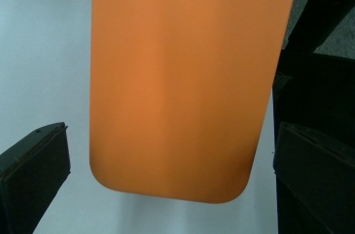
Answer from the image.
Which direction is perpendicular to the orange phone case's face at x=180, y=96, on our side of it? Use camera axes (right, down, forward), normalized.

(0.02, 0.24, -0.97)

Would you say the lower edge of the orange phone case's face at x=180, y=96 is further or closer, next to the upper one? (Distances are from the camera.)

further

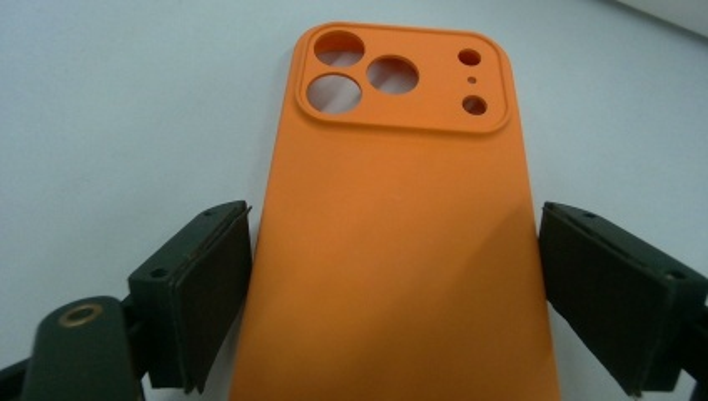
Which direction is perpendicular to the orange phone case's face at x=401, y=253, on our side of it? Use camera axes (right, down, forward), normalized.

(0.02, -0.39, -0.92)

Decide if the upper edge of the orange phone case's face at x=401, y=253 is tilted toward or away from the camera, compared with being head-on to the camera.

away

